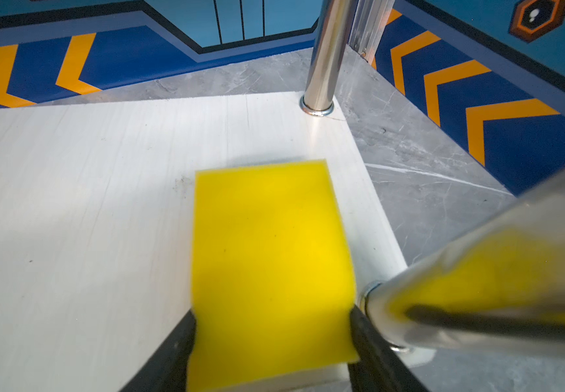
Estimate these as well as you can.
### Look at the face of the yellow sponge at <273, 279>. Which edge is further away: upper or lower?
Upper

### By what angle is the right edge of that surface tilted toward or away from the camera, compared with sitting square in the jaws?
Away by 2°

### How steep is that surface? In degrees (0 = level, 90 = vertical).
3°

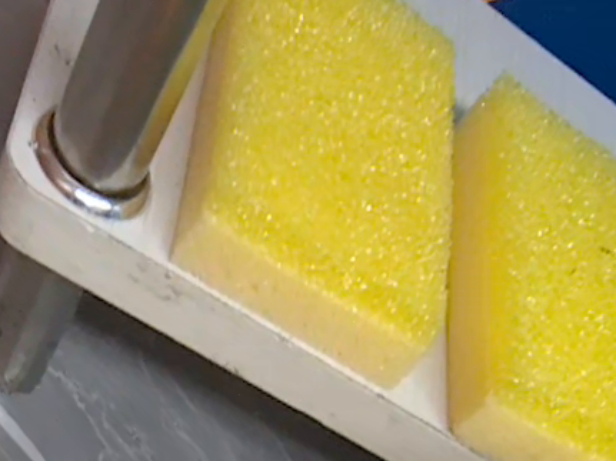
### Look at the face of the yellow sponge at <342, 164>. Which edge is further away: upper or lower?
Upper

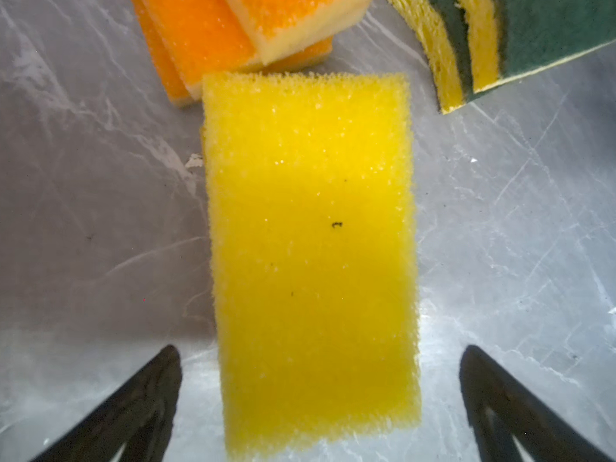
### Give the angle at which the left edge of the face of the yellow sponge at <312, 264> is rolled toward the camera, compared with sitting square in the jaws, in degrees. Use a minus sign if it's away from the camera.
9

